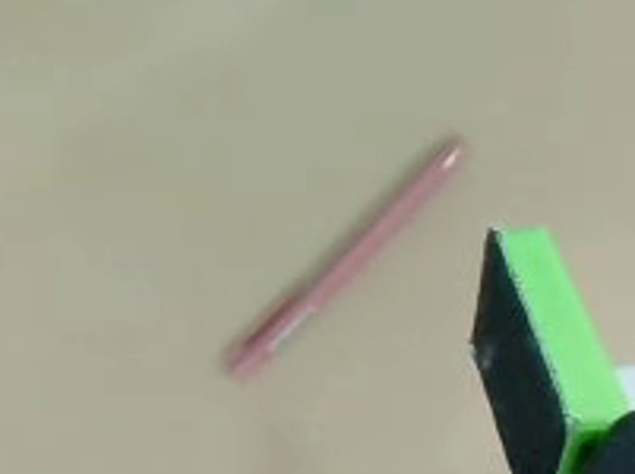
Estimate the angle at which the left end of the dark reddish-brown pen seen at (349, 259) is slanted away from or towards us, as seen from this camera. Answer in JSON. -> {"direction": "towards", "degrees": 8}
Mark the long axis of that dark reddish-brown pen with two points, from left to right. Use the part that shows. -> (230, 373) and (464, 142)
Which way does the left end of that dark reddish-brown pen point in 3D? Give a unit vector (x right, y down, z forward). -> [-0.71, 0.70, -0.13]
